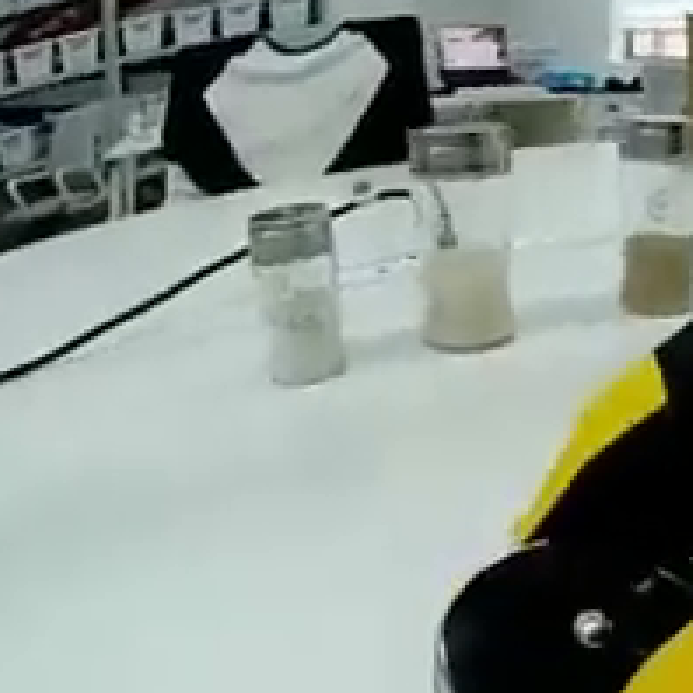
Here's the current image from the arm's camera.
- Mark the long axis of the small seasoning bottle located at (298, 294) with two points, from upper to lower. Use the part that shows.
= (285, 205) and (313, 383)
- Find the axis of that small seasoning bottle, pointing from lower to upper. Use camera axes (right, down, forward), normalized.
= x=-0.16, y=-0.94, z=-0.30
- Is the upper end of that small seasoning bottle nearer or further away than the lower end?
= nearer
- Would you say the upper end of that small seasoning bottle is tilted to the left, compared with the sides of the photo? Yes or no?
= yes
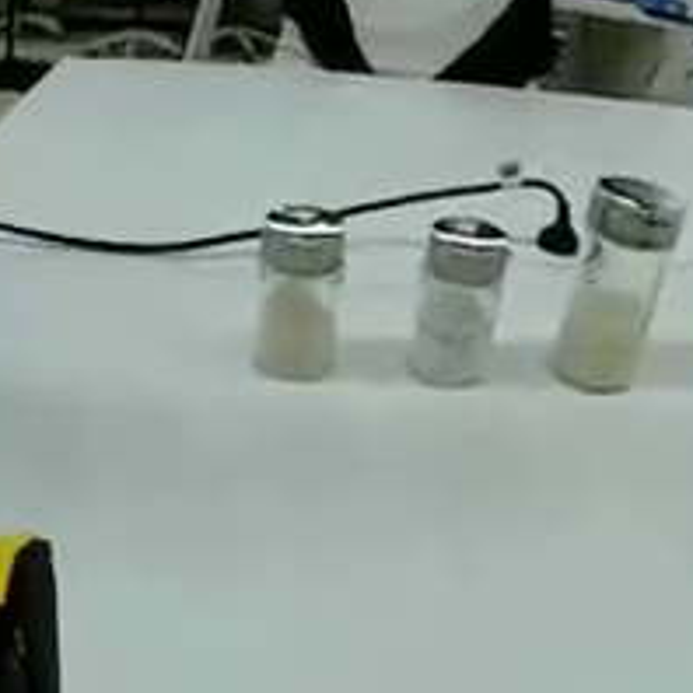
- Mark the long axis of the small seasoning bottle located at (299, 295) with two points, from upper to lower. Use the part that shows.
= (306, 209) and (293, 381)
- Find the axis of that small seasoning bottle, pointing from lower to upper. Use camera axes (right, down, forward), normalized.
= x=0.10, y=-0.84, z=-0.54
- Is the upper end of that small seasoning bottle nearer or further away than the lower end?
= nearer
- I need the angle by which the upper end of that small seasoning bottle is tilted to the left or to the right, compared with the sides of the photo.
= 4° to the right
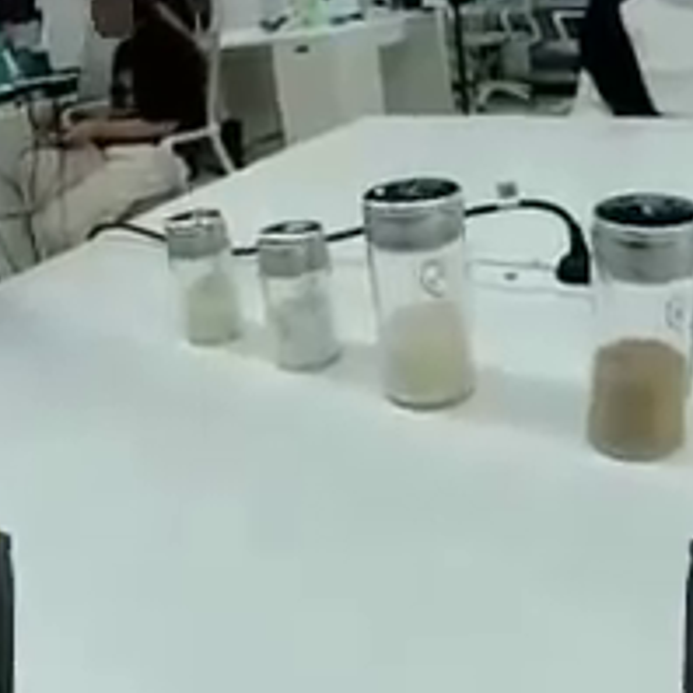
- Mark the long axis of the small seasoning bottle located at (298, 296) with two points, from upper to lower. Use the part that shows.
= (290, 221) and (307, 370)
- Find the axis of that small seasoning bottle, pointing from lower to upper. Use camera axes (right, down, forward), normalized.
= x=-0.08, y=-0.91, z=-0.42
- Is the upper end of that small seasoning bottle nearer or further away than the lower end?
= nearer
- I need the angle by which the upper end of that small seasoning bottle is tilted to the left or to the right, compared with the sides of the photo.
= 6° to the left
